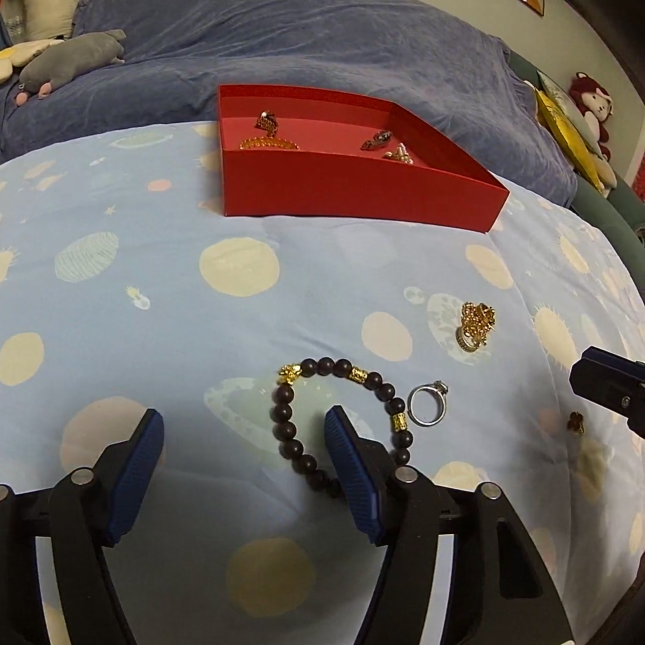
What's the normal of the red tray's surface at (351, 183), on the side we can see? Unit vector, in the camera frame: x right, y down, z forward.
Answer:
x=0.22, y=0.82, z=-0.53
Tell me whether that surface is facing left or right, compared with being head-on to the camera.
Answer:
right
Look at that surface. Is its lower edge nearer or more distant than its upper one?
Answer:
more distant
